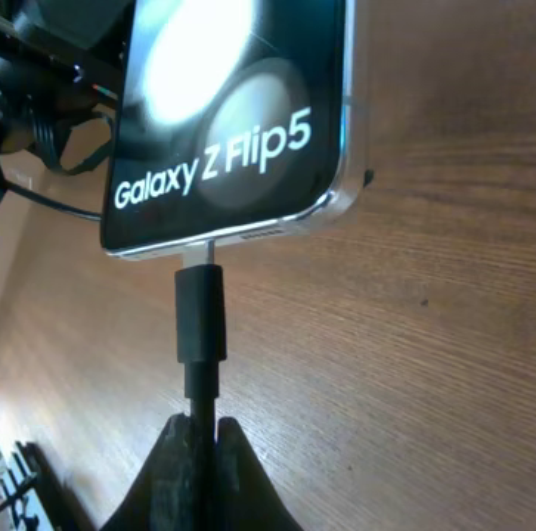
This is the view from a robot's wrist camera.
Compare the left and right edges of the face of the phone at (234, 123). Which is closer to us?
right

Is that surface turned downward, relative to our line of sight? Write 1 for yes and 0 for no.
0

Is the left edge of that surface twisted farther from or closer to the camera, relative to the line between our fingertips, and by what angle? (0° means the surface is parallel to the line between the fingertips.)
46° farther

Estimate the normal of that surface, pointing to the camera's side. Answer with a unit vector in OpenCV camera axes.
x=-0.64, y=-0.16, z=-0.76

